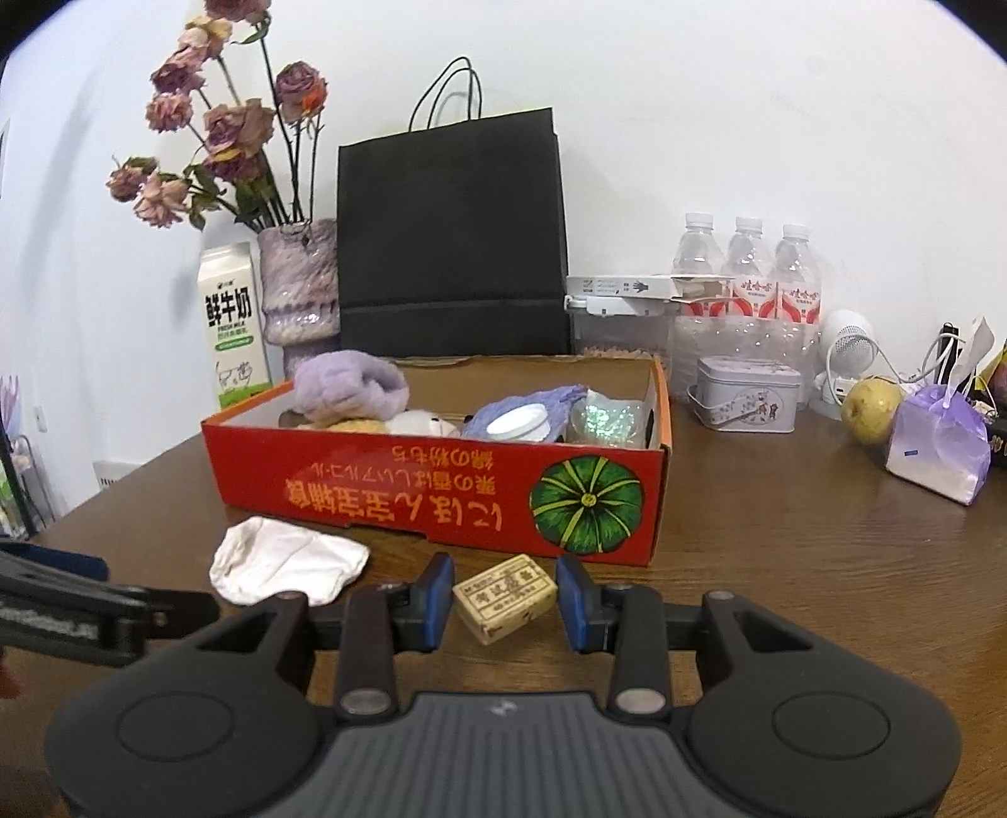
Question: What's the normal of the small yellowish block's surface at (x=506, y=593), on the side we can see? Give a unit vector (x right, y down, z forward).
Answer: [0.03, -0.89, -0.46]

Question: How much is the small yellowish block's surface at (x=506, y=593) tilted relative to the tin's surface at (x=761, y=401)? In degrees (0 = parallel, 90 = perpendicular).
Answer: 76°

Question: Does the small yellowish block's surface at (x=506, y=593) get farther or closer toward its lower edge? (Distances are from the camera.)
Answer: closer

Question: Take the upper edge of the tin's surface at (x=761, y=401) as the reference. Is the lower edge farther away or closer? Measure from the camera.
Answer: farther away

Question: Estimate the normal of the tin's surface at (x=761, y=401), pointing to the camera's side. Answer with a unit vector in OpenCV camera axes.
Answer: [-0.09, 0.22, -0.97]

